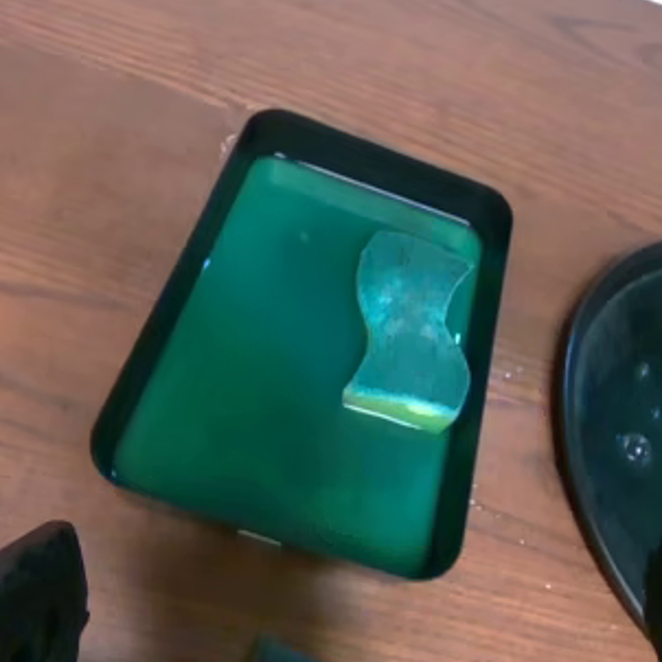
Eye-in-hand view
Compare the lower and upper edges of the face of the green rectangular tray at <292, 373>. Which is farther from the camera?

Upper.

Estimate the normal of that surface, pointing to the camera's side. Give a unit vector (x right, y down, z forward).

[0.21, -0.48, -0.85]

